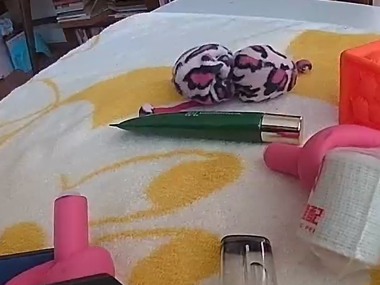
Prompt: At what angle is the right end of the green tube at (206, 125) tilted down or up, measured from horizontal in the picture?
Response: Down by 2°

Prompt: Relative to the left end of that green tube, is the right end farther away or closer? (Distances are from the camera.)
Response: Closer

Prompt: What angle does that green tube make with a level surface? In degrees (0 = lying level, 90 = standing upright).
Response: 1°

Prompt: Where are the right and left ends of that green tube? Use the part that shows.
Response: (302, 131) and (110, 125)

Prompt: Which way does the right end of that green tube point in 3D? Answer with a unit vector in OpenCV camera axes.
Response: [0.91, 0.04, -0.42]

